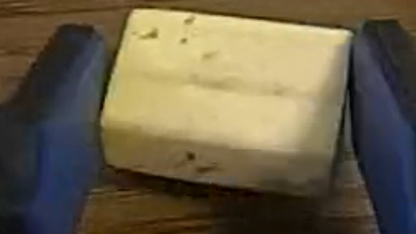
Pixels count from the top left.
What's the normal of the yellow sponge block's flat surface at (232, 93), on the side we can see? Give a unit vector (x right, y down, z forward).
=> (-0.09, -0.52, -0.85)
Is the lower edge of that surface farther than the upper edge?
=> nope
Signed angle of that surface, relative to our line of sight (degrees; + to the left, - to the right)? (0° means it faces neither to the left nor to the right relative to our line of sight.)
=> 5
